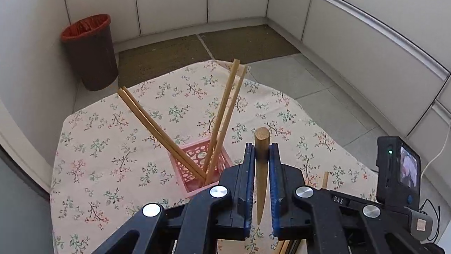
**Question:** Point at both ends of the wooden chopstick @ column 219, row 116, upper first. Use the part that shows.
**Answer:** column 237, row 59 and column 204, row 173

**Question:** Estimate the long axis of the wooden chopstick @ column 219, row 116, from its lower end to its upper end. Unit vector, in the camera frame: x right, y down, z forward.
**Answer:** (0.28, -0.91, -0.30)

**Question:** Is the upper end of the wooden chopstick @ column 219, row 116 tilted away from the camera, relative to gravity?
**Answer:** Yes

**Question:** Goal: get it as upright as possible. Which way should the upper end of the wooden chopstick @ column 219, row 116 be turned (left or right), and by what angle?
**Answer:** Turn it 20 deg left

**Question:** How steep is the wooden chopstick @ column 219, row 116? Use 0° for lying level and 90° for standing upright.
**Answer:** 55 deg

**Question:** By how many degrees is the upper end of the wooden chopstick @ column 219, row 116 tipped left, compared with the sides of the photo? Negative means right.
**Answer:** -16

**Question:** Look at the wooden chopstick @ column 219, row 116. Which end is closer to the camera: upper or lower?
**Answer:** The upper end

